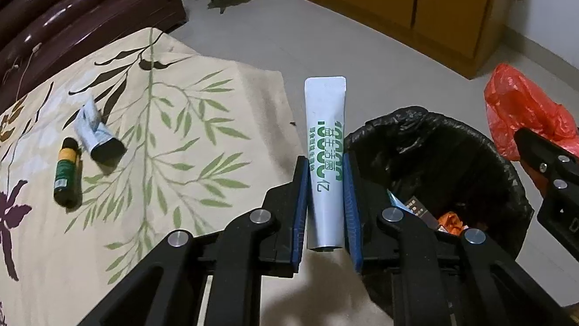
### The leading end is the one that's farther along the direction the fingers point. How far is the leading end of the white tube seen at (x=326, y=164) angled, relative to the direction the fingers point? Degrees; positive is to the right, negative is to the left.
-1

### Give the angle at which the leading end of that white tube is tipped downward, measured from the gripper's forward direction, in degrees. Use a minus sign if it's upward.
-36

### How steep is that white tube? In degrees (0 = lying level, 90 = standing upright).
8°

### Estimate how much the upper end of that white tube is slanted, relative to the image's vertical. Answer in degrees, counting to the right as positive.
-1

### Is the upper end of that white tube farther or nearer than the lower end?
farther

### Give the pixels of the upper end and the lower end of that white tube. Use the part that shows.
(x=324, y=77) and (x=327, y=250)

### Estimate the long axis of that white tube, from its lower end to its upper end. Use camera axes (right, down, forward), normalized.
[0.05, -0.91, 0.42]

